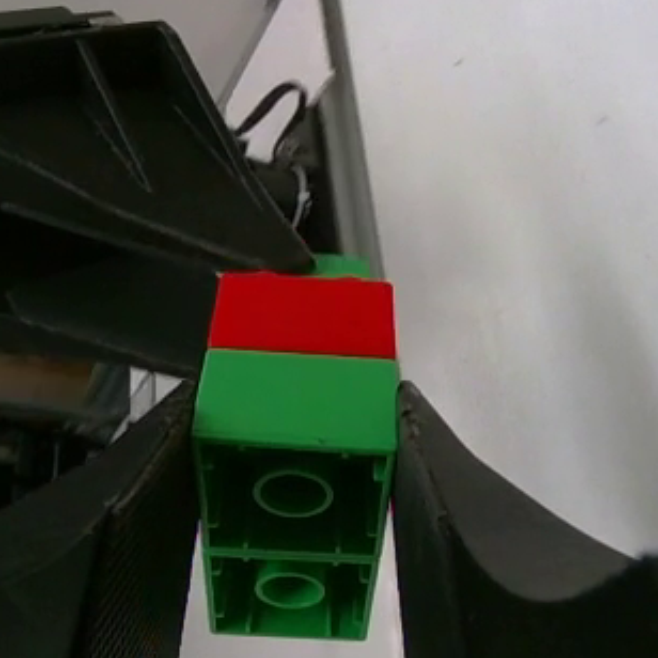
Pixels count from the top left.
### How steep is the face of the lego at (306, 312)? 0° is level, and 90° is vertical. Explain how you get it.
Normal (right, down, forward): [0.02, -0.69, -0.72]
Up: [-0.88, -0.18, -0.44]
Result: 65 deg.

